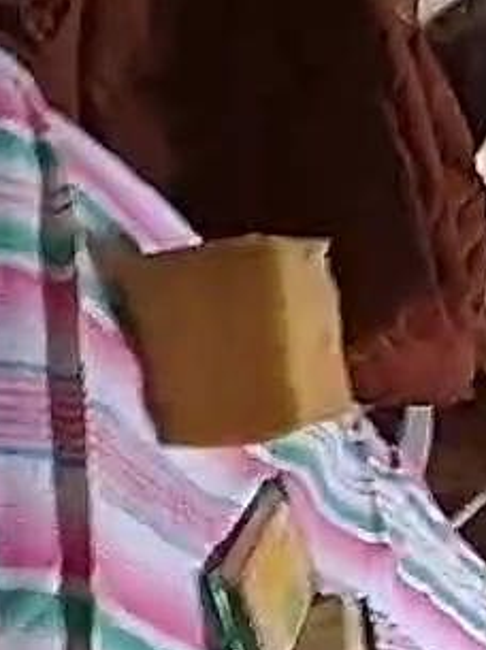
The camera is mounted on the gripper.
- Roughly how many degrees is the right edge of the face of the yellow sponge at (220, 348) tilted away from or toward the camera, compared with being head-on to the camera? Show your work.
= Normal (right, down, forward): x=-0.22, y=0.13, z=-0.97
Result: Toward by 14°.
